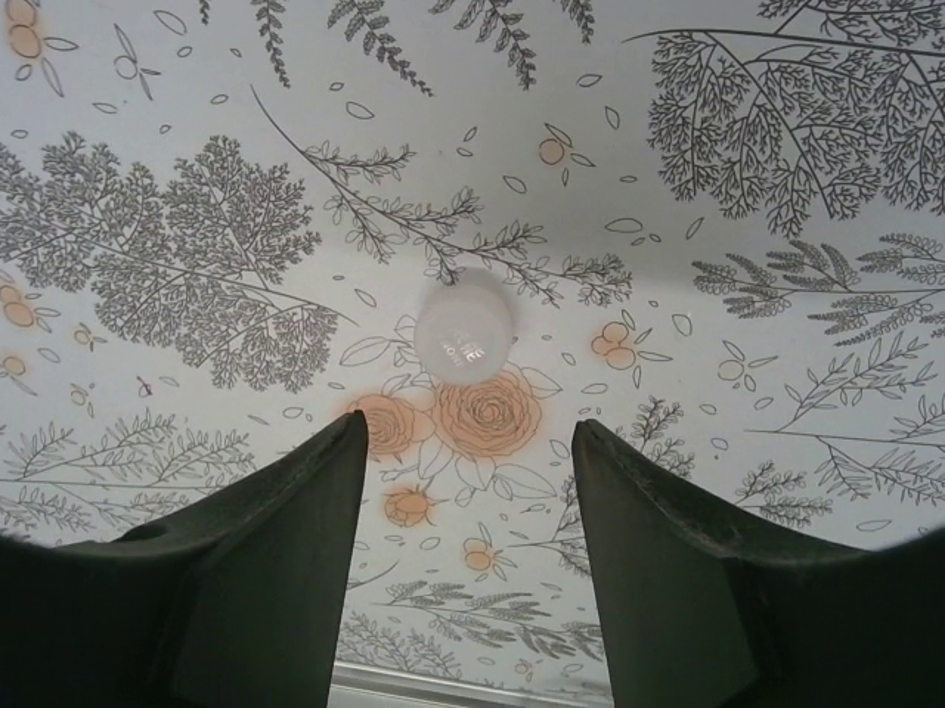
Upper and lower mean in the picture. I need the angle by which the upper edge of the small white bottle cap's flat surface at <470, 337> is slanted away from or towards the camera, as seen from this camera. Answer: 0°
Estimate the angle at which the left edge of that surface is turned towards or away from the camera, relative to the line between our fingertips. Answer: Away by 2°
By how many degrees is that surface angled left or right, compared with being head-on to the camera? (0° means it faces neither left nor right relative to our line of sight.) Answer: Left by 3°
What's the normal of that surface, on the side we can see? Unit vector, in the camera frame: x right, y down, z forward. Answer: x=-0.05, y=0.04, z=-1.00
